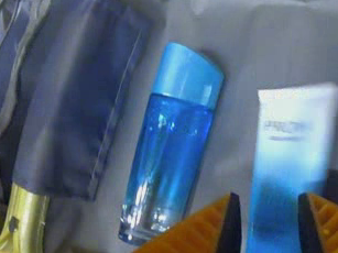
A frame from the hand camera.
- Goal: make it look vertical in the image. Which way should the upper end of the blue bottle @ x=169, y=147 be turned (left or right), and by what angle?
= Turn it left by 16°.
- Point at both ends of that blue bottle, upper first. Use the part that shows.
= x=199, y=49 and x=143, y=246
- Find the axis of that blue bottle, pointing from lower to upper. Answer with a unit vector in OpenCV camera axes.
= (0.26, -0.96, -0.06)
